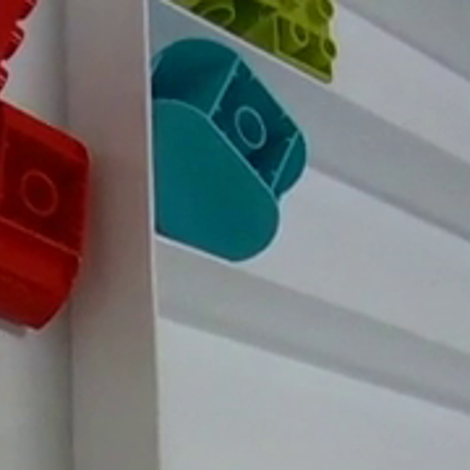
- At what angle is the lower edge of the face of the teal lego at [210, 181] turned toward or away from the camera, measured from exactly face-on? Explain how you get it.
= Normal (right, down, forward): x=-0.26, y=0.62, z=-0.74
Result: 38 degrees away
